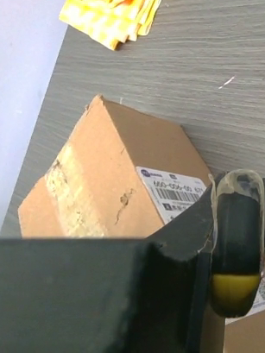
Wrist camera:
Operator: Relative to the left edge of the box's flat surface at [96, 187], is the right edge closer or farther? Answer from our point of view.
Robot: Closer.
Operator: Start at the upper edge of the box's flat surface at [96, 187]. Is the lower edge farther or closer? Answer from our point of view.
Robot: Closer.
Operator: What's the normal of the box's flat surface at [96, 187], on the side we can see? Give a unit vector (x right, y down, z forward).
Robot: x=-0.80, y=-0.12, z=-0.59
